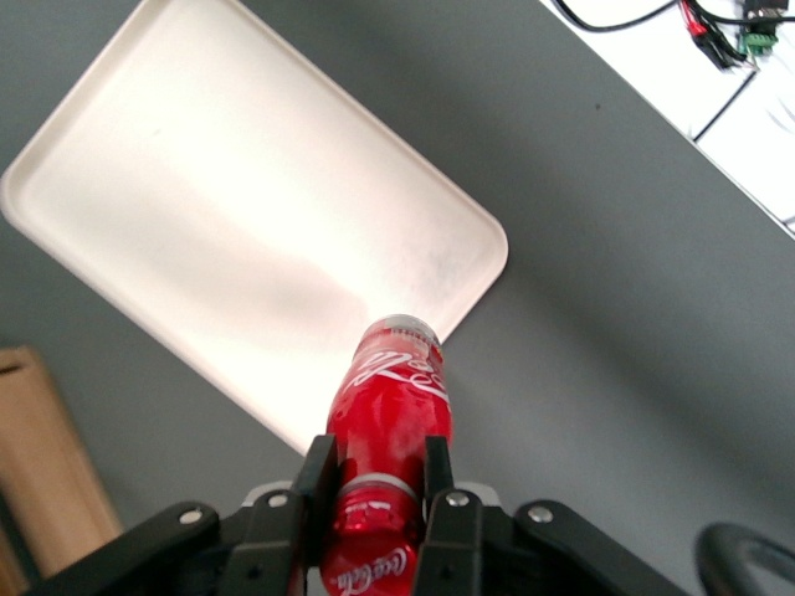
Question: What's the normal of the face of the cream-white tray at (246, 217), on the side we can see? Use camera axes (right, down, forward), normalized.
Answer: x=0.03, y=0.07, z=-1.00

